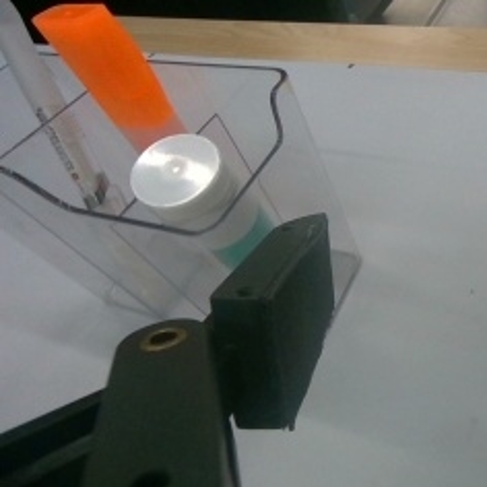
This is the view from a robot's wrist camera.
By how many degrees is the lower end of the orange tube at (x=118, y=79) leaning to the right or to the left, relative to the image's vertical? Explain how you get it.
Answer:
Ends: lower (x=167, y=141); upper (x=59, y=4)
Result: to the right by 38 degrees
